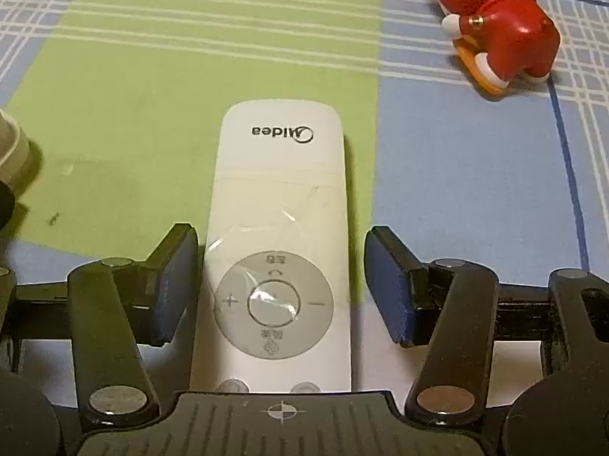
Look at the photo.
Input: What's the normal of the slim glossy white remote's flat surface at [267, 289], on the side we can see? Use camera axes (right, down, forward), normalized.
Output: (0.02, -0.46, -0.89)
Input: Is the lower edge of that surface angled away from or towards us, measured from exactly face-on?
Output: Towards.
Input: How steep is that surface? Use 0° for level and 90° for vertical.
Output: 1°.
